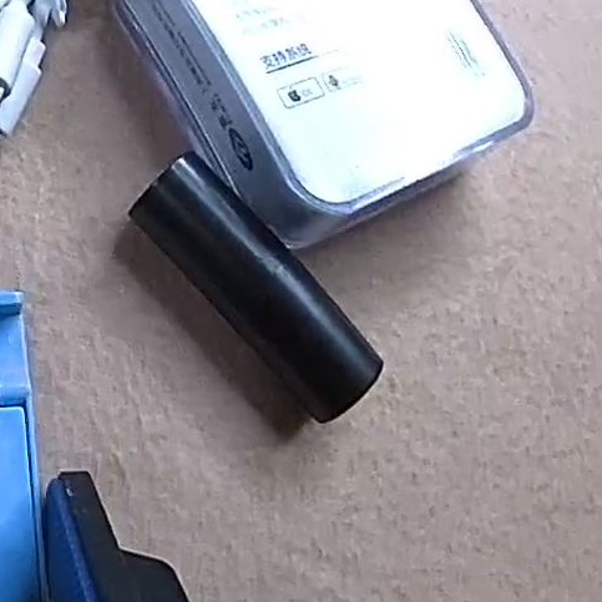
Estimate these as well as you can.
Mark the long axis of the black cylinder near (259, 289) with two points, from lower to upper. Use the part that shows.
(354, 403) and (159, 178)
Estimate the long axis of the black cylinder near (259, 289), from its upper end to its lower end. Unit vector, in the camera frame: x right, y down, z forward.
(0.66, 0.74, 0.15)
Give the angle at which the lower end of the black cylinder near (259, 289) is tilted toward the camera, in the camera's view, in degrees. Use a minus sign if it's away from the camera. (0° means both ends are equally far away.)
-6
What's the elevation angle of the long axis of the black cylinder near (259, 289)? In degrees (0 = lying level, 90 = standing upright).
1 deg
